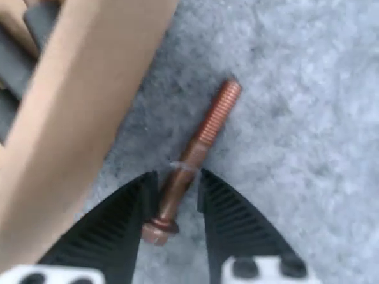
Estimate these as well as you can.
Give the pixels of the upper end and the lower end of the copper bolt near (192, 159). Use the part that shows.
(235, 79) and (148, 241)

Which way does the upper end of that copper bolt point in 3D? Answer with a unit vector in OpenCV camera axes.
x=0.47, y=-0.88, z=-0.10

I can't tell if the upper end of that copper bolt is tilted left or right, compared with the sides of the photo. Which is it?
right

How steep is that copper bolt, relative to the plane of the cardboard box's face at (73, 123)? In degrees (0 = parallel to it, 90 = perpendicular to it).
0 deg

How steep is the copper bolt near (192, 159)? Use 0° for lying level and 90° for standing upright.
4 deg

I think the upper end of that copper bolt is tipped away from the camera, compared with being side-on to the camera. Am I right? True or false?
false

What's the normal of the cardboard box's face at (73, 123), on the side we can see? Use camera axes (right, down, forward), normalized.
x=0.88, y=0.47, z=0.00

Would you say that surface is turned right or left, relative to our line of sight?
right

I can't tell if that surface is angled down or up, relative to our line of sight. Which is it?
down

